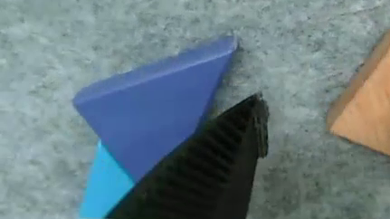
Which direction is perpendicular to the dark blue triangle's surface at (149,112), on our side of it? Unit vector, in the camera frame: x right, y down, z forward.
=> [-0.18, 0.60, -0.78]
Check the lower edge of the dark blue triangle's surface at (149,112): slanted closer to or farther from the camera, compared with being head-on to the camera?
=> farther
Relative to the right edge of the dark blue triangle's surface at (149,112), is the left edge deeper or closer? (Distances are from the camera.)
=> deeper
